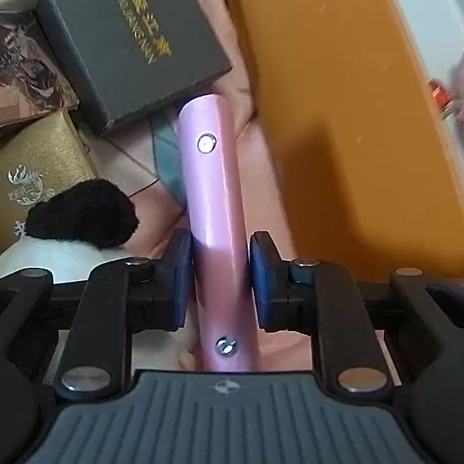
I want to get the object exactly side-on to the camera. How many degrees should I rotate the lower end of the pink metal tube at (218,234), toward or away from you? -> Turn it away from me by 9 deg
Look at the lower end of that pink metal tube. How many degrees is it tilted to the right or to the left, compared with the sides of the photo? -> To the right by 6 deg
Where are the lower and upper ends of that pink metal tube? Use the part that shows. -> (232,373) and (204,94)
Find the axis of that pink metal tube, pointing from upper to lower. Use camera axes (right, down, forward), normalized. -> x=0.11, y=0.98, z=-0.15
